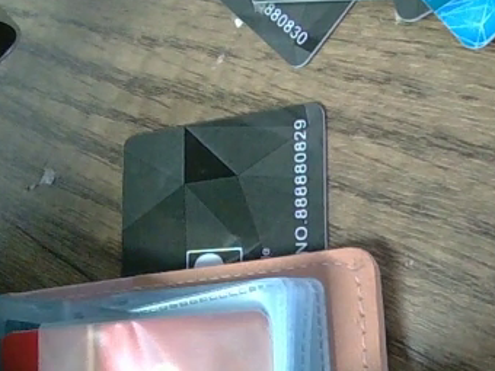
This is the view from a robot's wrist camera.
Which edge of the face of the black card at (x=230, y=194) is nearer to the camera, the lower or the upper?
lower
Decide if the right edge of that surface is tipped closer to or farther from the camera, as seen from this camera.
closer
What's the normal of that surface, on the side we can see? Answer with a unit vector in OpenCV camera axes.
[-0.59, -0.16, -0.79]
